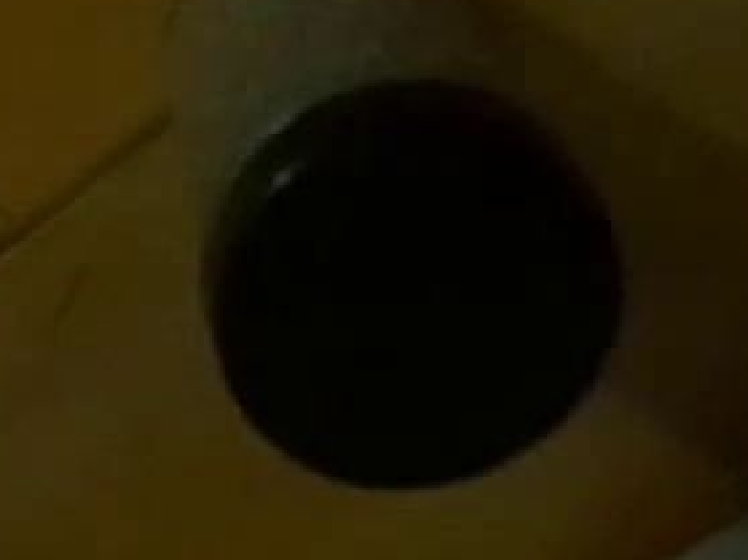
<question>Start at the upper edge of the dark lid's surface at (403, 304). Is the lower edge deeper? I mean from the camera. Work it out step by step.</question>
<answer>Normal (right, down, forward): [0.14, 0.36, -0.92]
Result: Yes</answer>
